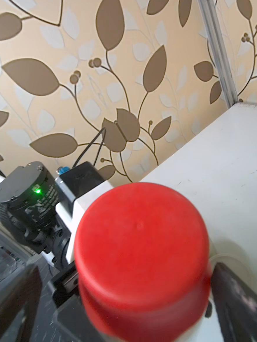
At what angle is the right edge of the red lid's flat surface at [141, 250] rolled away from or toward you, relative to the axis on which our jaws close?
5 degrees toward.
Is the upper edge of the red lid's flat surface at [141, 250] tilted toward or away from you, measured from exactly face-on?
Away.
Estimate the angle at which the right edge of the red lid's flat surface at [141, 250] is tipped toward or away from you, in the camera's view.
1 degree toward.
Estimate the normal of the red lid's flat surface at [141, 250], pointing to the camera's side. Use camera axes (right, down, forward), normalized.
[-0.07, -0.65, -0.76]
